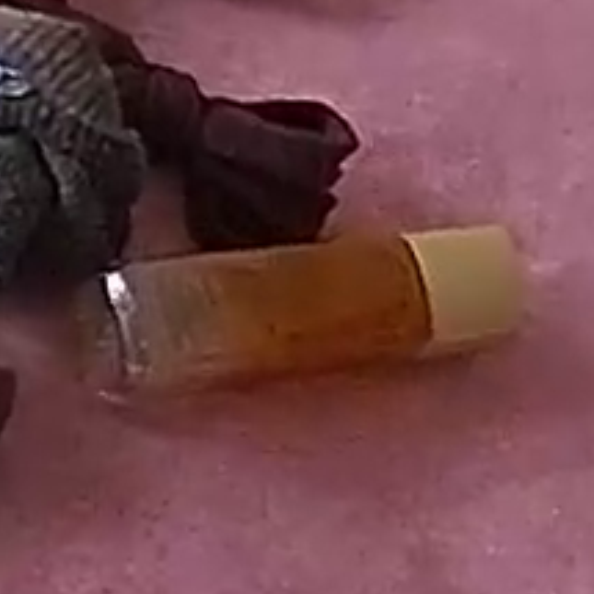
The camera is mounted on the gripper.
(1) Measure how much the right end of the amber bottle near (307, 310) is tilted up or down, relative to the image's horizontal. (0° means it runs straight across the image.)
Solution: 8° up
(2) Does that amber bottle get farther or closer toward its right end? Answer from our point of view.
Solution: farther
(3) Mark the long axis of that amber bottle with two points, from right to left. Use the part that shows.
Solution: (525, 280) and (87, 341)
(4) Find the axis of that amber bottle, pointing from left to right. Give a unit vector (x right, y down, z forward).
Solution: (0.82, -0.11, 0.56)
